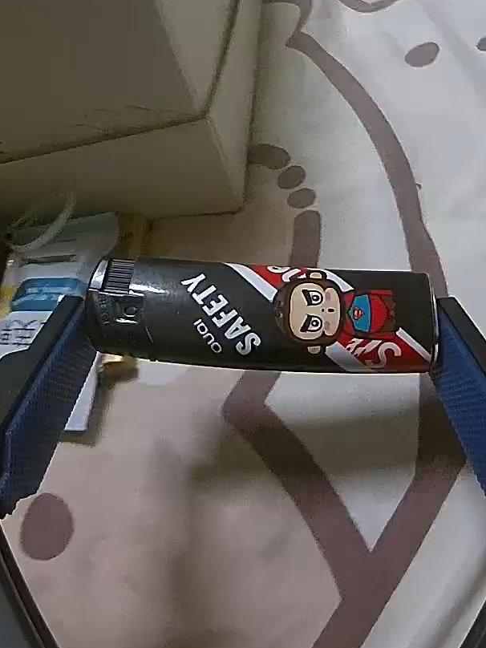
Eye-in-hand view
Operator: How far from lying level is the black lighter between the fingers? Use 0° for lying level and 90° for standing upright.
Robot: 15 deg
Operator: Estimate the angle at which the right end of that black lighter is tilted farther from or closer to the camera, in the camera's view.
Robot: 2 deg closer
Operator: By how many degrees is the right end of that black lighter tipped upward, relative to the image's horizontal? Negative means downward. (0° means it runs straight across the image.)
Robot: -3
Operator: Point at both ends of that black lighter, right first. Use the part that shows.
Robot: x=438, y=324 and x=83, y=303
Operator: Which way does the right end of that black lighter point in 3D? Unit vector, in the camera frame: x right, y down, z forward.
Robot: x=1.00, y=0.07, z=-0.07
